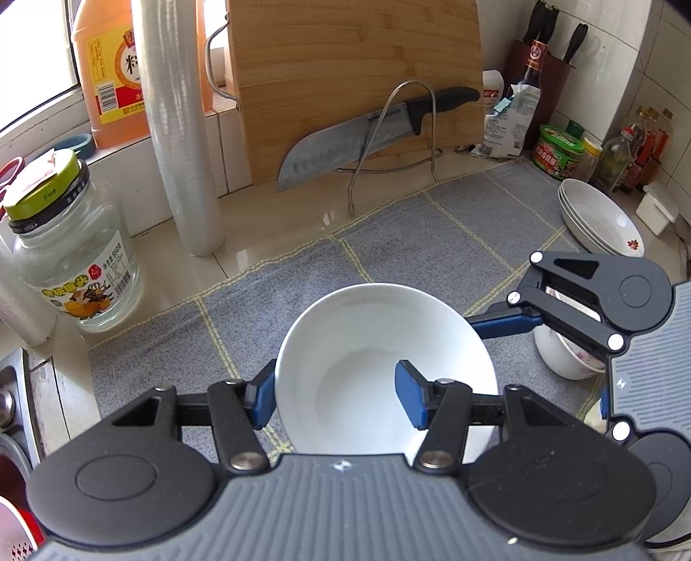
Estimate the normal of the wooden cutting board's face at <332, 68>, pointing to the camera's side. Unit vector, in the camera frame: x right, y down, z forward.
(0.53, 0.40, -0.75)
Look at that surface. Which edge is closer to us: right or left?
Left
